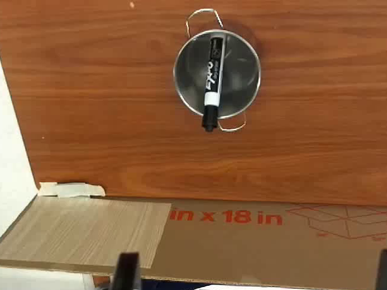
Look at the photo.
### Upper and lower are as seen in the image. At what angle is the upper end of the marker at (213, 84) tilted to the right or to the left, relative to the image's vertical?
6 degrees right

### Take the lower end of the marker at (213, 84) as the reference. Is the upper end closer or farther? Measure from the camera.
farther

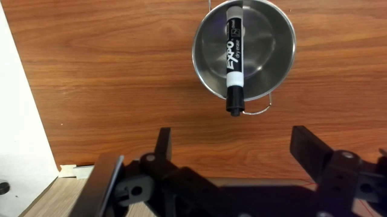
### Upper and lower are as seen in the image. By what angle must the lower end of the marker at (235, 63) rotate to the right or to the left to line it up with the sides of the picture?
0 degrees

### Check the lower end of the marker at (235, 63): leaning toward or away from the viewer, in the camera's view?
toward

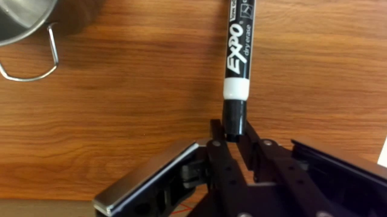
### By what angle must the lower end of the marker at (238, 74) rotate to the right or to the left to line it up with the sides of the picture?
turn it 5 degrees right

